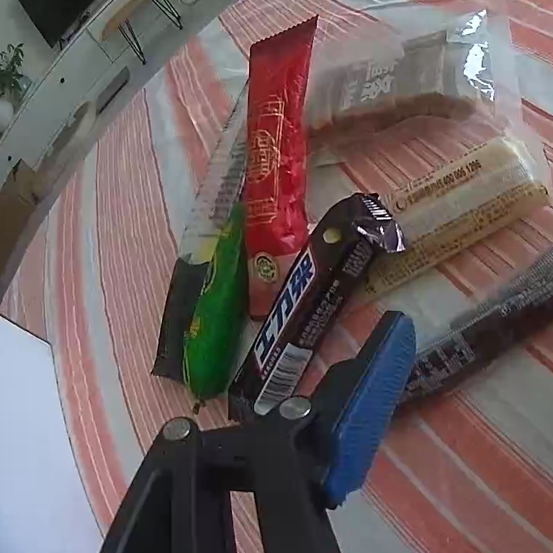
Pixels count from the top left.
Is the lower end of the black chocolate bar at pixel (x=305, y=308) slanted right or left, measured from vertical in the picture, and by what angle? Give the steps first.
Ends: lower (x=242, y=425); upper (x=378, y=195)
Result: left by 31 degrees
